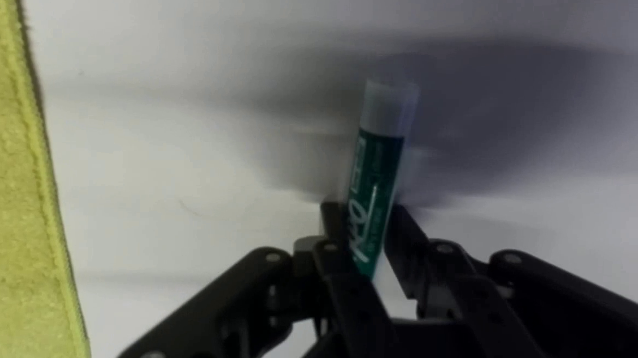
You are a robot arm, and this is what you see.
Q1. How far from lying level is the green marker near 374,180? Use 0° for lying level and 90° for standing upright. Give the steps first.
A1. Ends: upper 391,81; lower 358,277
Axis, lower to upper (right, down, forward): (0.11, -0.93, -0.36)
Up: (0.07, 0.47, -0.88)
Result: 6°

